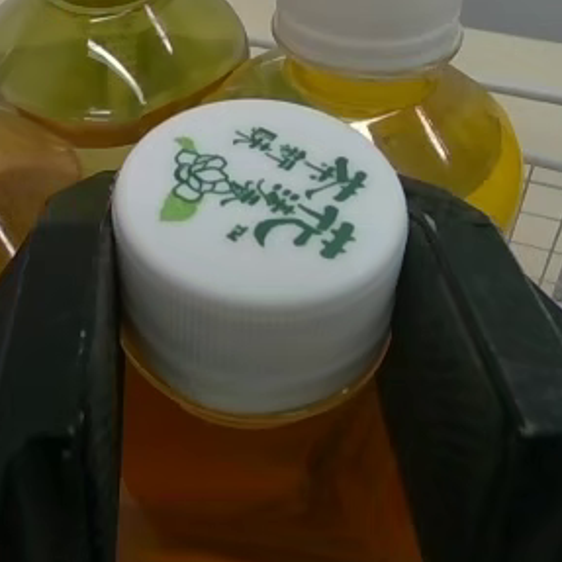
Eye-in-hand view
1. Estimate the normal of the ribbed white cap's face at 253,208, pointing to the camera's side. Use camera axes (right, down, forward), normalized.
x=0.06, y=-0.64, z=-0.77
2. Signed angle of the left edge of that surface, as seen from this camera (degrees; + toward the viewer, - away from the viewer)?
3
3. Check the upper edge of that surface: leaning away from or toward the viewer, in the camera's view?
away from the viewer
